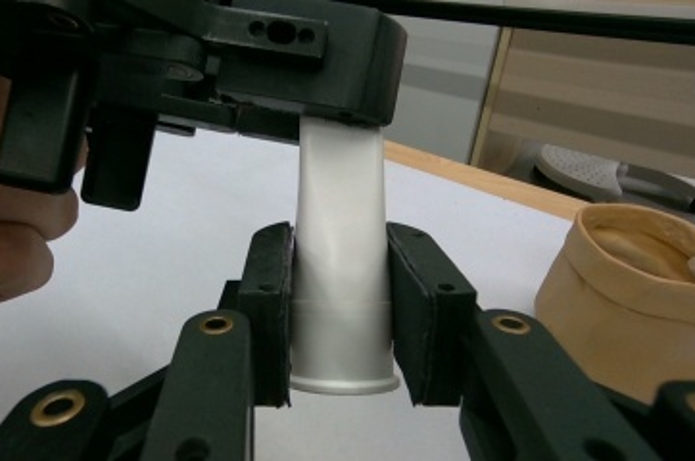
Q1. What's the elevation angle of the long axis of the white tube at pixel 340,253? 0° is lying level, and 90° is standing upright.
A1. 47°

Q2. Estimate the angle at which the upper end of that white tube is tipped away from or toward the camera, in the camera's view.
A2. 7° away

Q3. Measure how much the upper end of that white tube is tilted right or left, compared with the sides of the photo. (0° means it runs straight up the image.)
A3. 1° right

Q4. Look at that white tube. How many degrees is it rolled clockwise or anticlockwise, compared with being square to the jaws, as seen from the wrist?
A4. 2° clockwise

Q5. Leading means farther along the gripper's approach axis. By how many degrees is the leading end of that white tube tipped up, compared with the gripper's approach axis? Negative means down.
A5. 63

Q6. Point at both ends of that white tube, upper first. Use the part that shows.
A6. 343,117 and 336,393

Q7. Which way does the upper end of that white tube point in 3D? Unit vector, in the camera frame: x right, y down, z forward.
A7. x=0.02, y=-0.99, z=0.16

